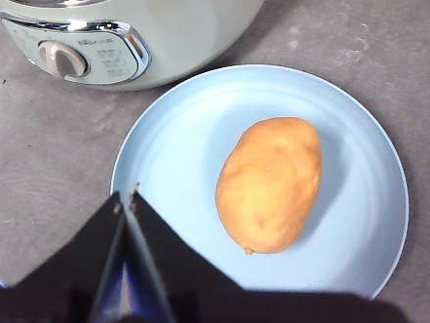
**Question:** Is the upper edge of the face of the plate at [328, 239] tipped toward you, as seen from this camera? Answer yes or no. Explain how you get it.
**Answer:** Normal (right, down, forward): (-0.12, -0.32, -0.94)
Result: no

